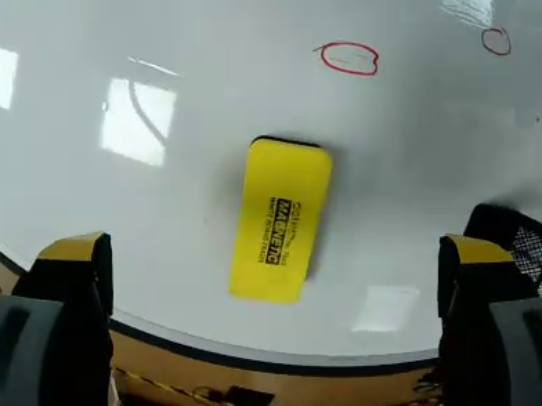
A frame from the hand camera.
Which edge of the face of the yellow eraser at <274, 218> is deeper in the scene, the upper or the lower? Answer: Lower.
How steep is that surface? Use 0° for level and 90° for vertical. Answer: 1 degree.
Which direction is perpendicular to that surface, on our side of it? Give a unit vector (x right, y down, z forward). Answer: x=0.01, y=0.31, z=-0.95
